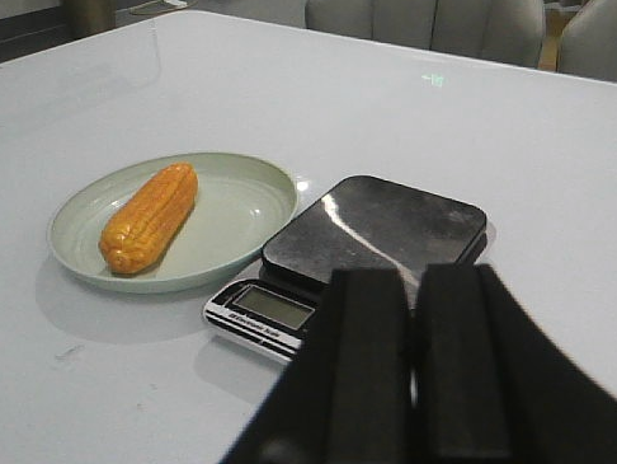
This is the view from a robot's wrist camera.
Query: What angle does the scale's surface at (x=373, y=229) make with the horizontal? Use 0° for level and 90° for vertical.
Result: 1°
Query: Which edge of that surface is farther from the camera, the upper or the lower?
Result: the upper edge
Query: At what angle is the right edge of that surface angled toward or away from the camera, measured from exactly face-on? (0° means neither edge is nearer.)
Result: toward the camera by 1°
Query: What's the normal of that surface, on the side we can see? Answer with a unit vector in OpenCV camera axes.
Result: (-0.06, -0.81, -0.58)
